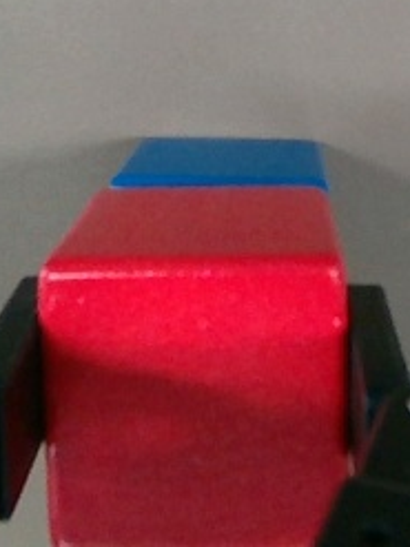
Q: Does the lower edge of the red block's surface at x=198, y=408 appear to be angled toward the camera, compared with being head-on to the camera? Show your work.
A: Normal (right, down, forward): x=-0.06, y=0.33, z=-0.94
Result: Nope
